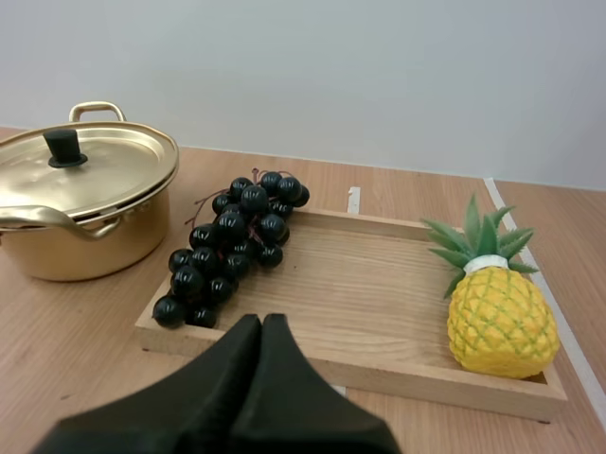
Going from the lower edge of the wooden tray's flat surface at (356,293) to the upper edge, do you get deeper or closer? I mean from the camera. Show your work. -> Normal (right, down, forward): x=0.04, y=-0.80, z=-0.60
Result: deeper
